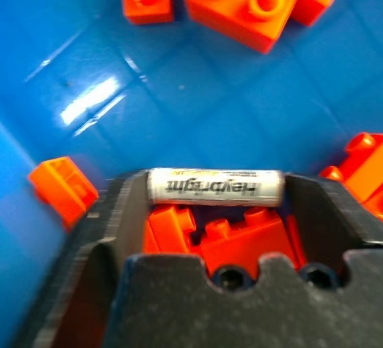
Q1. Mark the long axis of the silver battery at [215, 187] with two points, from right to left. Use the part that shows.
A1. [283, 190] and [148, 185]

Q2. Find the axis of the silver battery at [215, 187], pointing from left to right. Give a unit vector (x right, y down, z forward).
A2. [0.99, 0.03, -0.10]

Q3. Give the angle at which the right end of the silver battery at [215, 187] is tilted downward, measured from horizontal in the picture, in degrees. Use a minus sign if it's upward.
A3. 2

